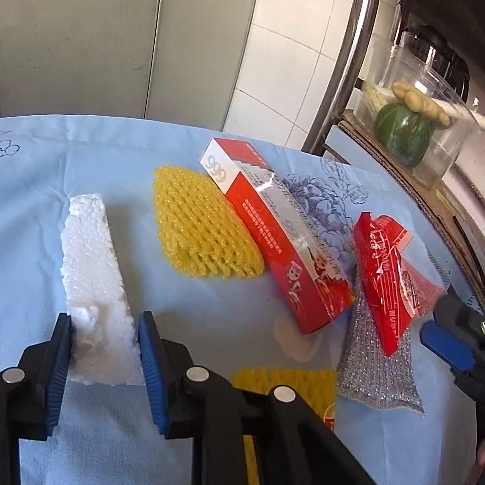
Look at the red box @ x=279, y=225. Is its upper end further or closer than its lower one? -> Further.
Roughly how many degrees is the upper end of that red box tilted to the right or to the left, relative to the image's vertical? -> 33 degrees to the left.
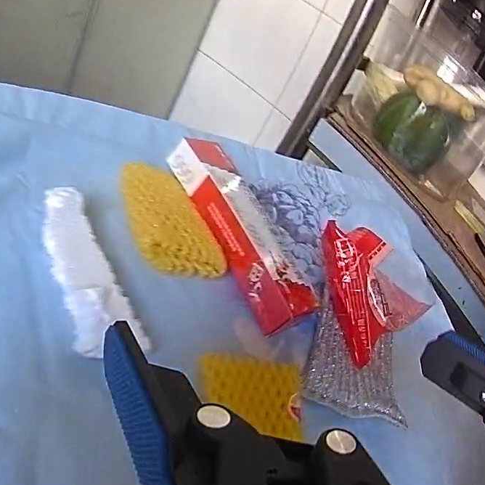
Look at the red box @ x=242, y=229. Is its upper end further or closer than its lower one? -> Further.
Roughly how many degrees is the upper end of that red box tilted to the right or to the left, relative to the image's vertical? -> 28 degrees to the left.
